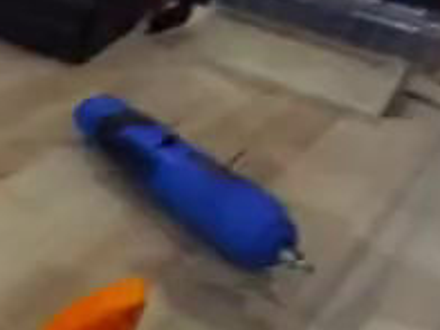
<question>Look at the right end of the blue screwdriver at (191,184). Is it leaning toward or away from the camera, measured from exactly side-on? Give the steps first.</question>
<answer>Ends: right (303,273); left (84,100)
Axis, left to right (right, down, forward): [0.64, 0.51, -0.57]
Result: toward</answer>
